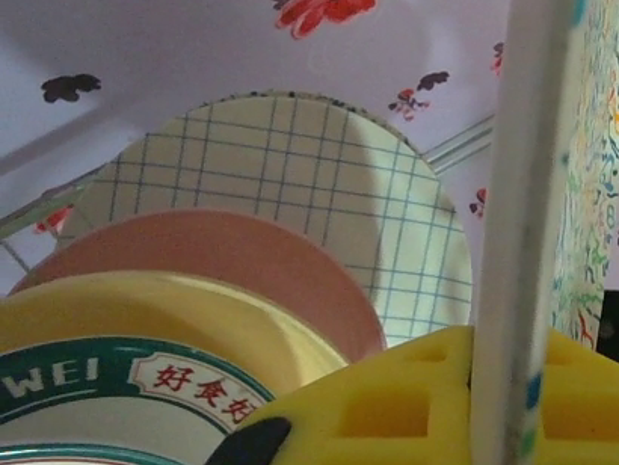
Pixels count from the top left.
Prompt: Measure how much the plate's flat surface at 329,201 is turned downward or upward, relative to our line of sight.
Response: Downward by 12°.

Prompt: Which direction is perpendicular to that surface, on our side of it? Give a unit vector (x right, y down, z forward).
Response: [-0.02, 0.25, -0.97]

